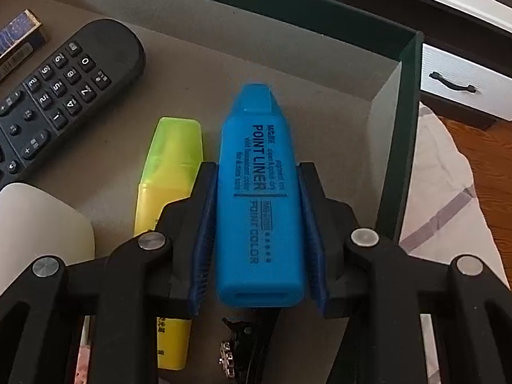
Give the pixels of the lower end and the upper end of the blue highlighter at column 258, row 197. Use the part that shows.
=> column 265, row 308 and column 252, row 84
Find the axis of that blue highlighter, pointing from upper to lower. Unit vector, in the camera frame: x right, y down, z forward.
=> (0.04, 0.80, -0.59)
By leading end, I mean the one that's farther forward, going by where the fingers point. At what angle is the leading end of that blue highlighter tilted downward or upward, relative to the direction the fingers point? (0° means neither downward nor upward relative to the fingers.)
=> Up by 21 deg
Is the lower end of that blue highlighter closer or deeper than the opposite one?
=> Closer
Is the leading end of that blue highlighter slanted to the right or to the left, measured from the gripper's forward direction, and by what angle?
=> Left by 2 deg
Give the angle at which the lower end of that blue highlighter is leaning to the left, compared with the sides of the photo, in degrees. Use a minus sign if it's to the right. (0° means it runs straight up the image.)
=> -3
